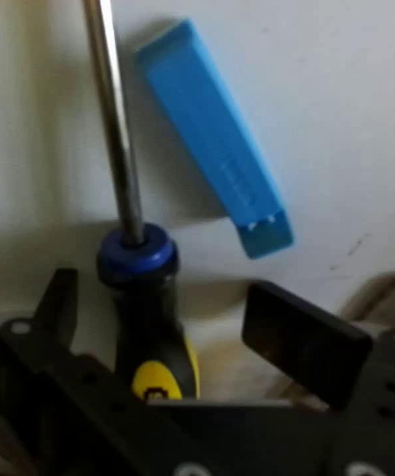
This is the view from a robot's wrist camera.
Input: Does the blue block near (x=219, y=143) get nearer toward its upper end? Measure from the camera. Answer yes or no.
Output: yes
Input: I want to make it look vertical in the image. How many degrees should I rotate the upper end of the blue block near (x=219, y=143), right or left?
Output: turn it 28° right
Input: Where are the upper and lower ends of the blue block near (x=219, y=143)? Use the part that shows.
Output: (x=161, y=34) and (x=277, y=251)
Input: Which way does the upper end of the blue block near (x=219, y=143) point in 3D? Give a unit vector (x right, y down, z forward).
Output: [-0.42, -0.67, -0.61]
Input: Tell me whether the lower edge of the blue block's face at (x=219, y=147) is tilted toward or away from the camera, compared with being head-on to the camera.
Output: away
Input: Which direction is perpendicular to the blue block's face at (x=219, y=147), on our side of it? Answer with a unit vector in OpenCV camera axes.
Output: [0.11, 0.63, -0.77]
